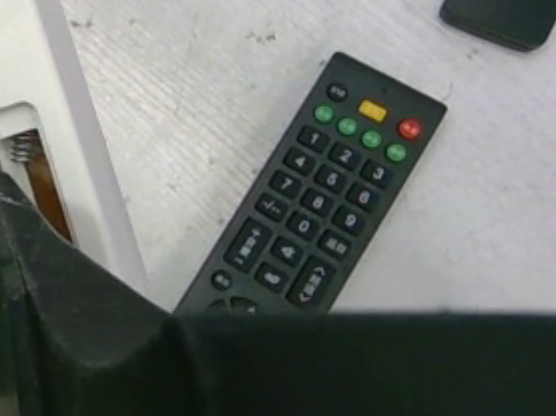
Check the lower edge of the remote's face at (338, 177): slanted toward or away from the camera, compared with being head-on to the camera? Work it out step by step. Normal (right, down, forward): x=0.13, y=-0.16, z=-0.98
Result: Toward.
